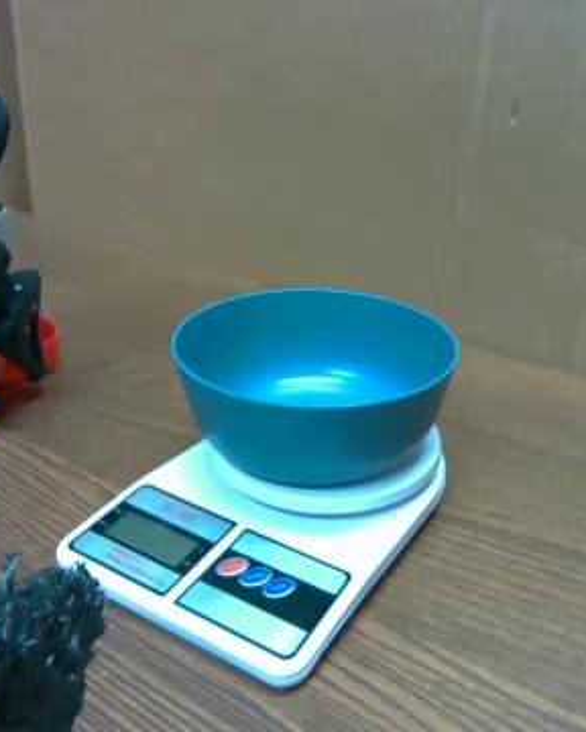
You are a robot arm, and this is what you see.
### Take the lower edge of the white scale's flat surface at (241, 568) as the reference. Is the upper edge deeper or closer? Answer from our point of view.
Deeper

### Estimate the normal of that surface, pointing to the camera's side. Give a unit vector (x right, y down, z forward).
[-0.04, -0.86, -0.51]

